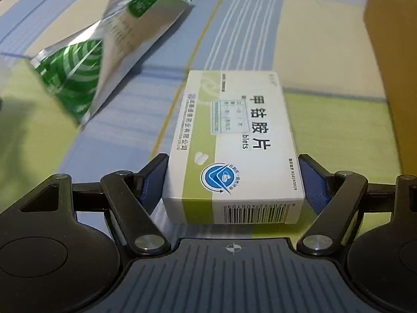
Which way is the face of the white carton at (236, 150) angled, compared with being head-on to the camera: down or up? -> Up.
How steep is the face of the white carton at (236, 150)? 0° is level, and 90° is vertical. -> 3 degrees.
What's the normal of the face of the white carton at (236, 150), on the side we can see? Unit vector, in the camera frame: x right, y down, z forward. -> x=-0.07, y=-0.54, z=-0.84
